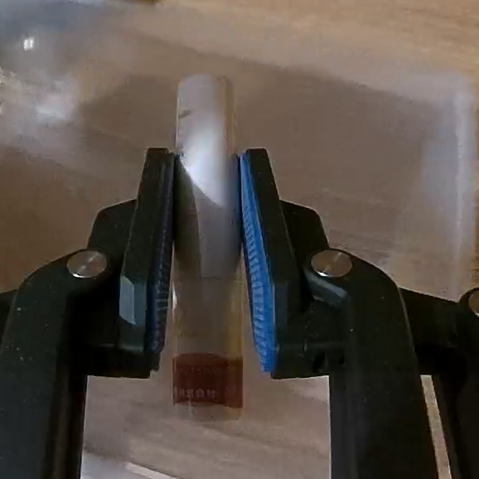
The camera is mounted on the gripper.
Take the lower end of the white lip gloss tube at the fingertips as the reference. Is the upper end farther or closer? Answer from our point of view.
Farther
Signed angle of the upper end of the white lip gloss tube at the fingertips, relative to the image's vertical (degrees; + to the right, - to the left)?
1
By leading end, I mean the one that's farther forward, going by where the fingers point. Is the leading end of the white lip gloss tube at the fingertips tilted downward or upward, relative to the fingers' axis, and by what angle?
Upward by 42 deg
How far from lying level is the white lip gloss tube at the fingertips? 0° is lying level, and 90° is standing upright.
11 deg
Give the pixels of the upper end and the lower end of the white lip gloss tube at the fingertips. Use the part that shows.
(208, 75) and (202, 418)
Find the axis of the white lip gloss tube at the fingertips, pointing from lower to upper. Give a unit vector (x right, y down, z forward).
[-0.01, -0.98, 0.20]
